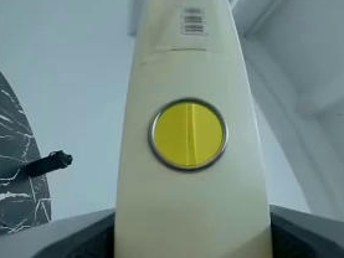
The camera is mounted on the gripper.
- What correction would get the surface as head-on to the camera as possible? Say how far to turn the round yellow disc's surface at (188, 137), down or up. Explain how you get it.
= Normal (right, down, forward): [-0.07, -0.33, -0.94]
Result: Turn it down by 17 degrees.
